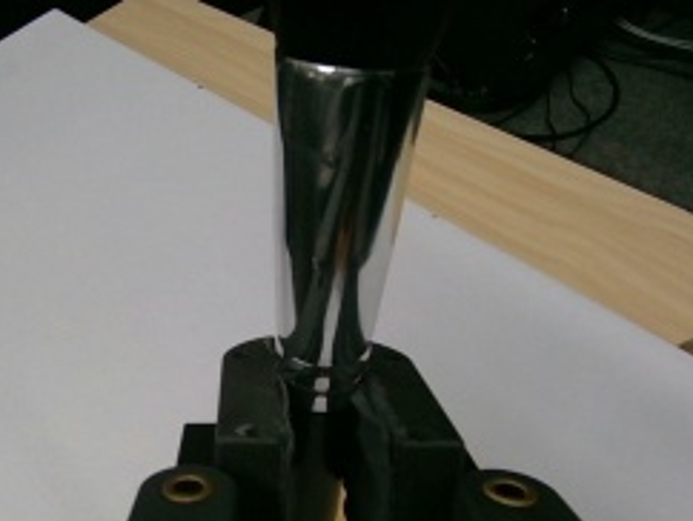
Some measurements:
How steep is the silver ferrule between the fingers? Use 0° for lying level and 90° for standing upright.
71 deg

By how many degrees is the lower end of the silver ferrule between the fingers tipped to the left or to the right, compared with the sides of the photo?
7 deg left

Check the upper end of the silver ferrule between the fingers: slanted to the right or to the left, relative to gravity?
right

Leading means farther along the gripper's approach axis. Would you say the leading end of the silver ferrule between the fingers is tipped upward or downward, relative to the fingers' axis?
down

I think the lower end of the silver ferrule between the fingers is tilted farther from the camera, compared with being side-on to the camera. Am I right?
yes

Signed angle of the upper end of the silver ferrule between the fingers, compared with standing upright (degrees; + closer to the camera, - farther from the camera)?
-16

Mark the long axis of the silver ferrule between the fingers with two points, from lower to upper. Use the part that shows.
(318, 393) and (356, 63)

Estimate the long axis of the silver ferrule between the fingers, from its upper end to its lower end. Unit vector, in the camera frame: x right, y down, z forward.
x=-0.10, y=0.84, z=0.53

